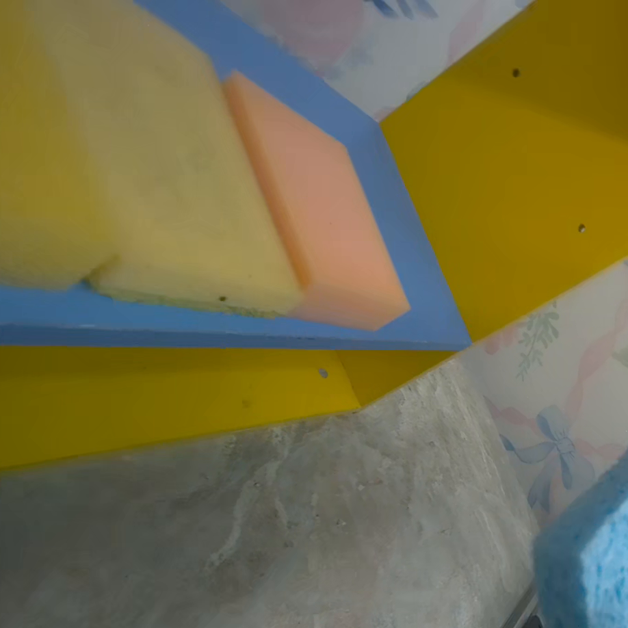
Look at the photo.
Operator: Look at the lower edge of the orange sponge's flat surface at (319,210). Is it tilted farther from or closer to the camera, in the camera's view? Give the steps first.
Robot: Normal (right, down, forward): x=0.64, y=-0.48, z=-0.60
Result: Closer to the camera
